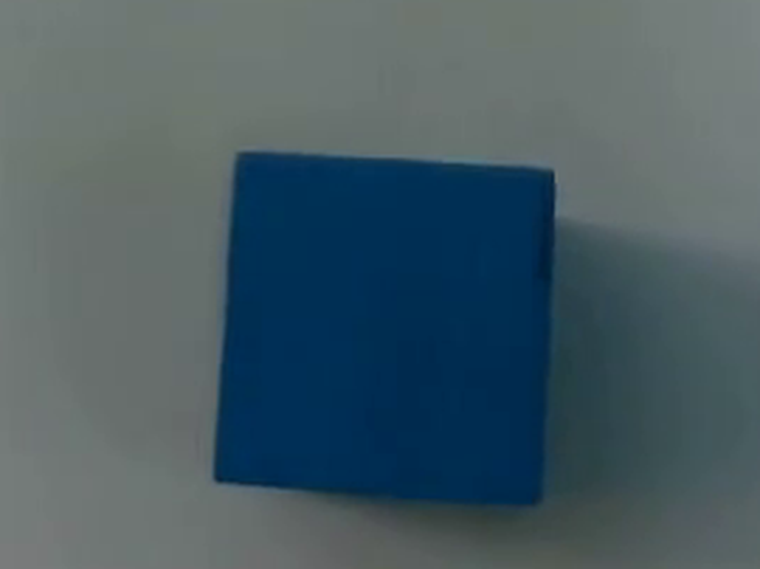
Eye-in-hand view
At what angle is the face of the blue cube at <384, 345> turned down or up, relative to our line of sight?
5° up.
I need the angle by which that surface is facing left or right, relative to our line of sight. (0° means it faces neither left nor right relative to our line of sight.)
4° left.
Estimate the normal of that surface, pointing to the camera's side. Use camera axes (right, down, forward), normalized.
x=-0.07, y=-0.12, z=-0.99
